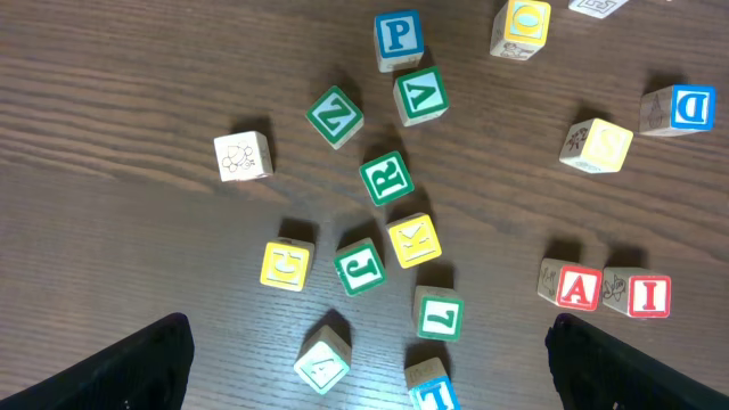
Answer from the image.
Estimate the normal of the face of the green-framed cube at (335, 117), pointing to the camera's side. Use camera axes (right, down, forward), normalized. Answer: (0.01, 0.03, -1.00)
